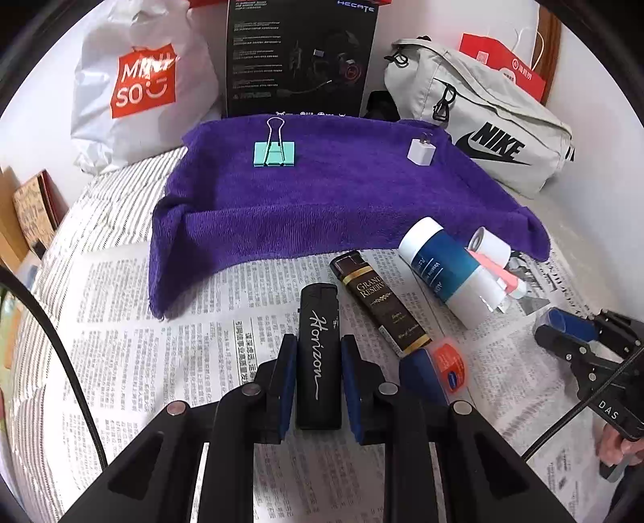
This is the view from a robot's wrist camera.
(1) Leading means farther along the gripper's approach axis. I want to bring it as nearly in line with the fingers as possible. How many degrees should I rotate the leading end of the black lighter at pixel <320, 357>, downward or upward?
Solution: Turn it 43° down
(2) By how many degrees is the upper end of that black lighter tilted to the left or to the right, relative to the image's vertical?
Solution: 0°
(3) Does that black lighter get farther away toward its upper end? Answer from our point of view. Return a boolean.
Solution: True
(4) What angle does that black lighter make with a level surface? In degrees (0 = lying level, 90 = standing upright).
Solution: 5°
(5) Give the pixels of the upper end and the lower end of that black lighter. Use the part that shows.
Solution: <319, 283> and <320, 430>
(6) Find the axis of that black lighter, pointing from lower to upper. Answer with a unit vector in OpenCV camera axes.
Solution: (-0.01, -0.81, 0.59)
